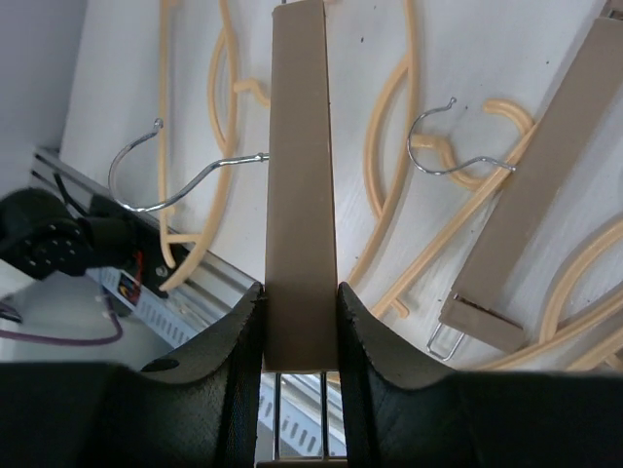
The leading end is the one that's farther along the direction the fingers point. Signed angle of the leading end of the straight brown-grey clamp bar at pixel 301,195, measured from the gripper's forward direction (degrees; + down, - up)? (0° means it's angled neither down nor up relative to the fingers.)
-20
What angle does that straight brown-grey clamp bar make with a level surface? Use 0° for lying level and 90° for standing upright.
16°
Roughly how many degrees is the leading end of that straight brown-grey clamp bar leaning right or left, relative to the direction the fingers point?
2° left
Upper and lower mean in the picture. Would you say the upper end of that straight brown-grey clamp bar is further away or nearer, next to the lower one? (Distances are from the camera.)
further away
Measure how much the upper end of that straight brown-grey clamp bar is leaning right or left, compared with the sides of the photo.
1° left
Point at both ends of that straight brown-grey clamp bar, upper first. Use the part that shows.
298,0 and 304,372
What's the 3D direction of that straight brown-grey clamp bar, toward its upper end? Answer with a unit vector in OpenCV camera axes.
x=-0.02, y=-0.94, z=0.34
